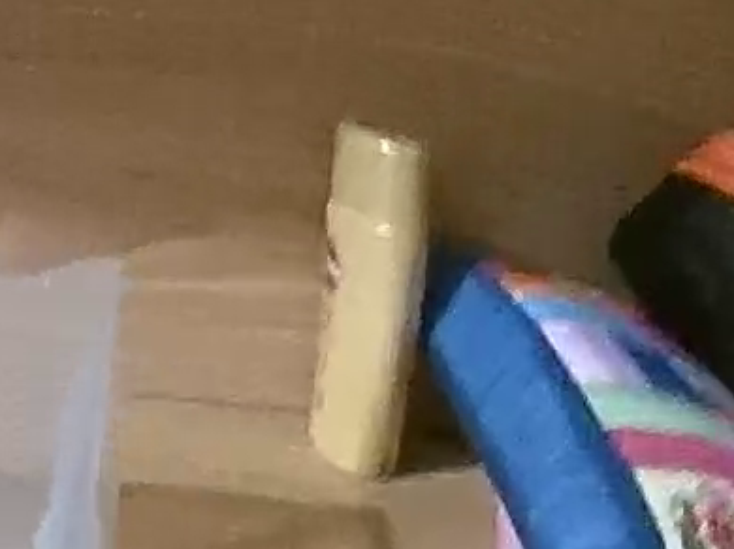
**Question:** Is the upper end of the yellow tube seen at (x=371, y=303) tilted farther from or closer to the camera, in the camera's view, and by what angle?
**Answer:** 18 degrees closer

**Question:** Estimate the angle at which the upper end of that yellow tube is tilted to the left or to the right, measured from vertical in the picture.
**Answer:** 6 degrees right

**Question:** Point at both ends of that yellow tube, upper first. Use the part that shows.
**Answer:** (x=384, y=127) and (x=349, y=479)

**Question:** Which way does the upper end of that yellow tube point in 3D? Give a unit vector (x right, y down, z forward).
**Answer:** x=0.14, y=-0.95, z=-0.29

